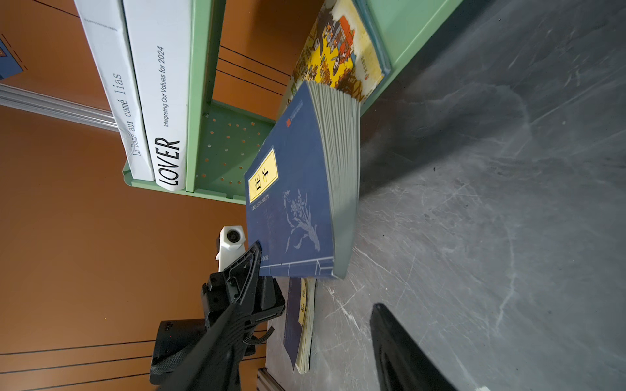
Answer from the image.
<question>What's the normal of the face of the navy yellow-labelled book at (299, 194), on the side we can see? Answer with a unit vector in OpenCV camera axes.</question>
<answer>(-0.85, -0.02, -0.52)</answer>
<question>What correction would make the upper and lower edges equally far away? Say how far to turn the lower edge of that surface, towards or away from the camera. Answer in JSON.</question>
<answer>{"turn": "away", "degrees": 3}</answer>
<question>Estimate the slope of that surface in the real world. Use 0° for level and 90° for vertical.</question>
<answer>9°.</answer>
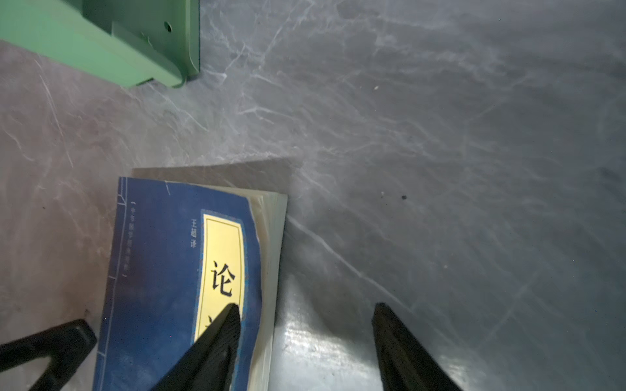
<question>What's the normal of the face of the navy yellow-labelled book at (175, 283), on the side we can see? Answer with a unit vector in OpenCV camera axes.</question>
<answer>(-0.36, -0.04, -0.93)</answer>
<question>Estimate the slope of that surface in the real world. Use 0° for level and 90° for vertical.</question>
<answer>4°.</answer>
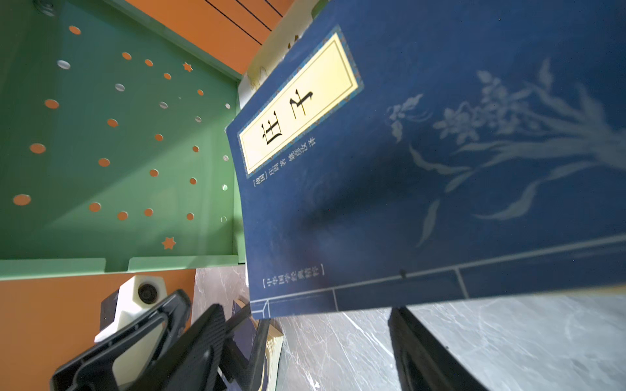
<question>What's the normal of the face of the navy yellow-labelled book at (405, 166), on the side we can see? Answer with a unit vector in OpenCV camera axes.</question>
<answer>(-0.63, -0.07, -0.77)</answer>
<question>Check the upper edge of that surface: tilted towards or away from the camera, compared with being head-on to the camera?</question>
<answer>Away.</answer>
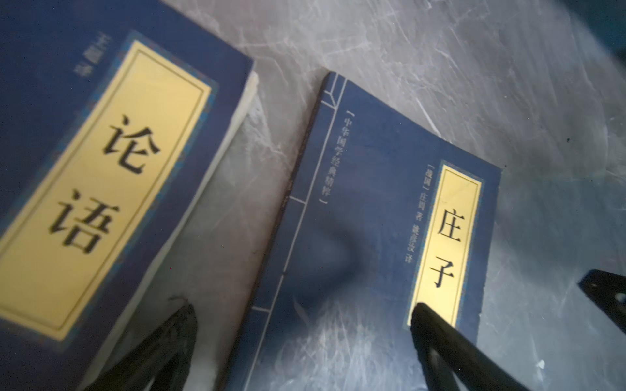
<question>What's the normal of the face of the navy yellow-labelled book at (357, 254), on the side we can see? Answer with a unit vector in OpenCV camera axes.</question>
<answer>(0.33, -0.04, -0.94)</answer>
